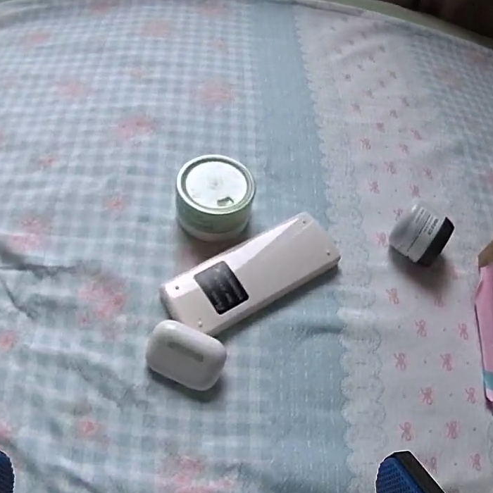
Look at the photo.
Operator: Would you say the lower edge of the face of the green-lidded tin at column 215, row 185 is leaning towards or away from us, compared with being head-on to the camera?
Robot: towards us
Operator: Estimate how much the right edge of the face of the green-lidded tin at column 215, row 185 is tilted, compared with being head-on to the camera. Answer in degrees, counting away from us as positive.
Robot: 6
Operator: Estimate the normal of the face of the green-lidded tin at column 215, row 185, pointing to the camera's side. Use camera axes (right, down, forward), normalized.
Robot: (0.15, -0.51, -0.85)
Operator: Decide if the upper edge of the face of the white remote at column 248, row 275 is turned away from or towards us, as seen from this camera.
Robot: away from us
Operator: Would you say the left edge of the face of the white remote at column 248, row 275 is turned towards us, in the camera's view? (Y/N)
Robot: Y
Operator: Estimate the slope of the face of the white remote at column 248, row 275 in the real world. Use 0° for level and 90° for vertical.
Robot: 4 degrees
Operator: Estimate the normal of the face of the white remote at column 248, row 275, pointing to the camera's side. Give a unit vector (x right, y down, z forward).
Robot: (0.16, -0.47, -0.87)
